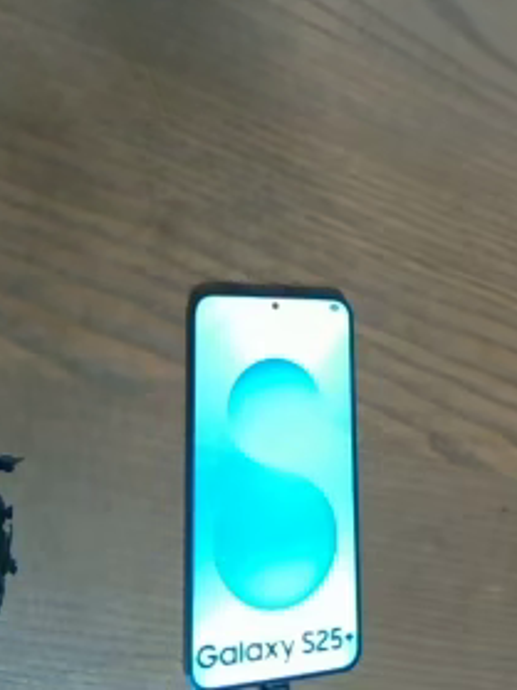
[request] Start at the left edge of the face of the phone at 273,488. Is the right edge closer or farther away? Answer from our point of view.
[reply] Farther away
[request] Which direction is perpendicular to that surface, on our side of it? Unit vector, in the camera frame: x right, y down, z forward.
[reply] (0.34, -0.07, -0.94)
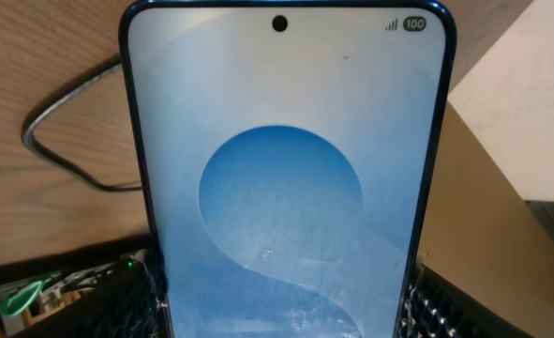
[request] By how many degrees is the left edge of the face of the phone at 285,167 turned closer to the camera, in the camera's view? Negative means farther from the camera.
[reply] -2
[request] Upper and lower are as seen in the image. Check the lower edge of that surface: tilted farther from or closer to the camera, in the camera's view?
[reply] Farther from the camera
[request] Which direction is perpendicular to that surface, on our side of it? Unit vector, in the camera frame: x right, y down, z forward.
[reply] (-0.07, 0.34, -0.94)
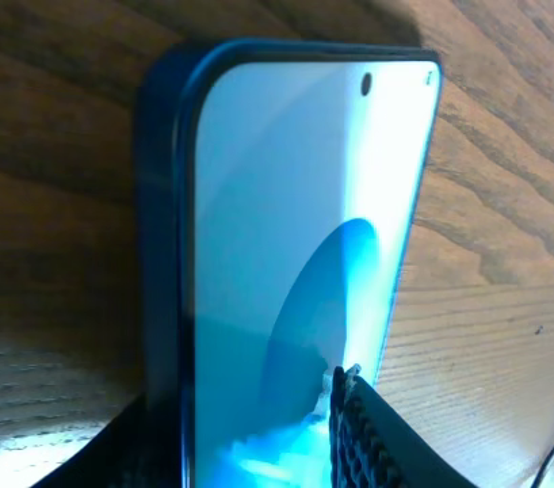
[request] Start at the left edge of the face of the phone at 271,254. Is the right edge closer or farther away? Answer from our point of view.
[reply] Farther away
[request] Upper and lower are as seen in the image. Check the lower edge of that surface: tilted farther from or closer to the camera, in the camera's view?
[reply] Farther from the camera
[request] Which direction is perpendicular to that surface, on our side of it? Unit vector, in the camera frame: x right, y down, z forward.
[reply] (0.66, 0.33, -0.67)
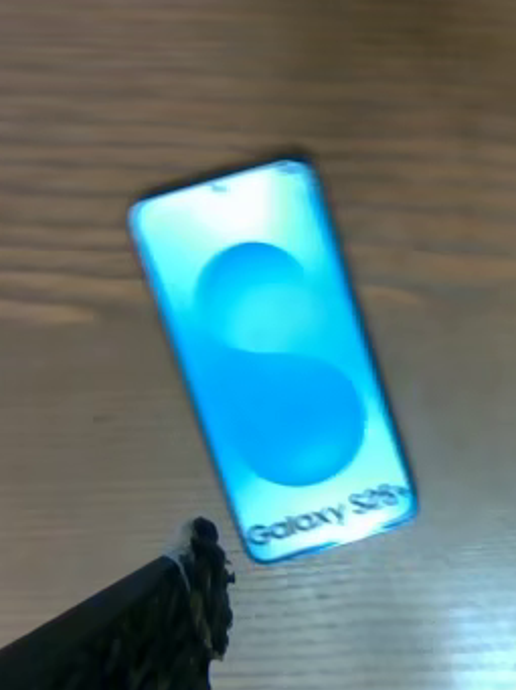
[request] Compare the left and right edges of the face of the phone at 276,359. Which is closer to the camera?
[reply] The right edge
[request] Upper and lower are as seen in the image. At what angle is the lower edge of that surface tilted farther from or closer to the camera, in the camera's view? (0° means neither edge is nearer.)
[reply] Farther from the camera by 5 degrees
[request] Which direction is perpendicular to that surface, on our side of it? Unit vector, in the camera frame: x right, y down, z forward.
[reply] (-0.21, 0.07, -0.98)
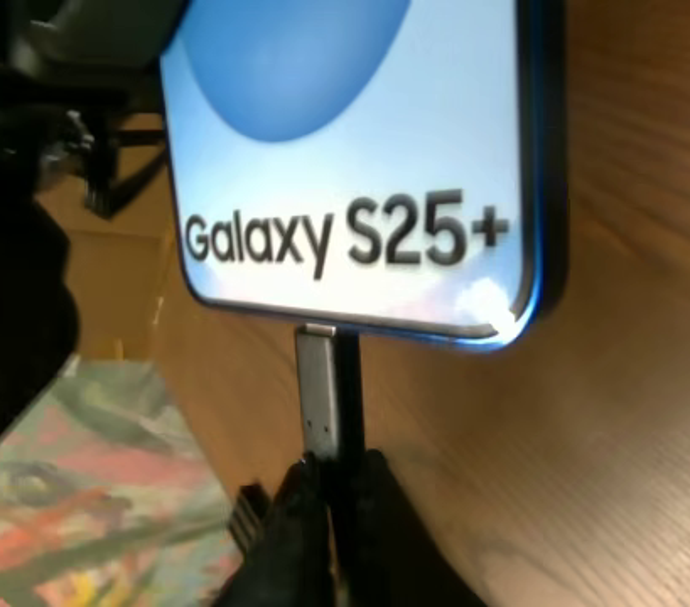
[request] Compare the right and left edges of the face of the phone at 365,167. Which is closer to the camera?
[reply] The right edge
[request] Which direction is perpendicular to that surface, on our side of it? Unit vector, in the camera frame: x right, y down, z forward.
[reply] (-0.64, 0.19, -0.74)
